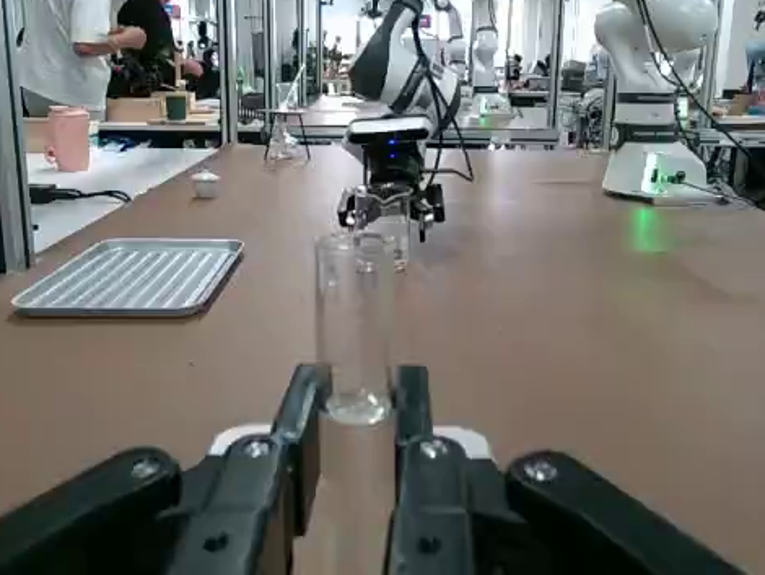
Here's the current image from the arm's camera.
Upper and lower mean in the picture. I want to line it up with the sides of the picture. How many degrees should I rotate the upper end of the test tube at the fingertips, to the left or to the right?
turn it 2 deg right

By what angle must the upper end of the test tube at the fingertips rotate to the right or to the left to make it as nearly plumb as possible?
turn it 2 deg right

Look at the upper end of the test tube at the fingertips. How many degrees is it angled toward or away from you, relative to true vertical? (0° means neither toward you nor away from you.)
6 deg away

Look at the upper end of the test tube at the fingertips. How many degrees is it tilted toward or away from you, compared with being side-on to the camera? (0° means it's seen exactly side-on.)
18 deg toward

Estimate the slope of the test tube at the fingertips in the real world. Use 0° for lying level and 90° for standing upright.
84 deg

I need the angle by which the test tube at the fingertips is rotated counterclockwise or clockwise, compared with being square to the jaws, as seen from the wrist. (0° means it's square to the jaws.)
1 deg CCW

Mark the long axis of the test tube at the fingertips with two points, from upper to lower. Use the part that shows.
(349, 231) and (356, 425)

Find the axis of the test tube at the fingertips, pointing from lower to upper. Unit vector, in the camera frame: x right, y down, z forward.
(-0.03, -0.97, -0.24)

